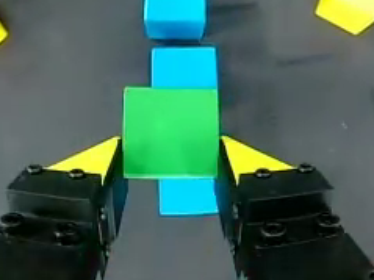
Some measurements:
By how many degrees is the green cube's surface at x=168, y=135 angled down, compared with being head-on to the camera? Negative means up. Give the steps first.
Normal (right, down, forward): x=0.01, y=-0.07, z=-1.00
Result: -5
